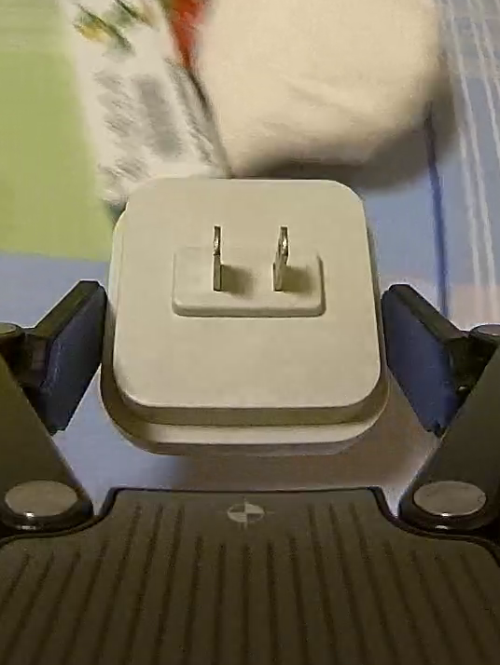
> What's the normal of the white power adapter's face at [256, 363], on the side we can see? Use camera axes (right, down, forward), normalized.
x=0.01, y=-0.39, z=-0.92
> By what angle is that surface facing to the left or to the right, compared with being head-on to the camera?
1 degree to the right
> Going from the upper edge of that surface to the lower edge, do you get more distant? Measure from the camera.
no
